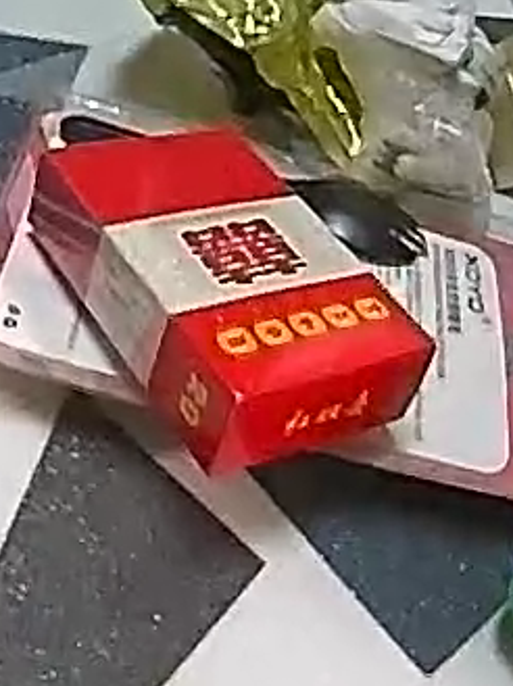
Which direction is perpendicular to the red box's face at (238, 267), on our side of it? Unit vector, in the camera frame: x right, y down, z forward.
x=0.27, y=-0.73, z=-0.63
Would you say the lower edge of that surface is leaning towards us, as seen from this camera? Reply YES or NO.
YES
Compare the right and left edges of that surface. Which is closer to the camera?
left
